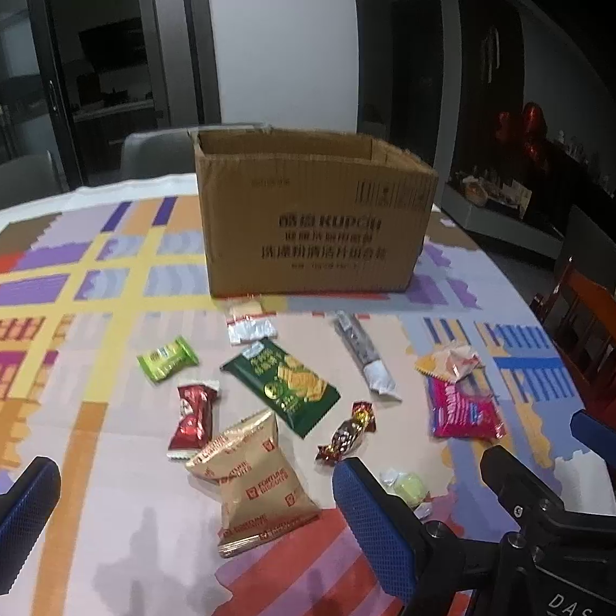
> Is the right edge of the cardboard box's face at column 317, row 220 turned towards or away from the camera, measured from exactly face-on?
away
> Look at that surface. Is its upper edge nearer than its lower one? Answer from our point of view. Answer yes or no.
yes
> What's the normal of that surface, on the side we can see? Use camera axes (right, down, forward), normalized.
[0.23, 0.67, -0.71]
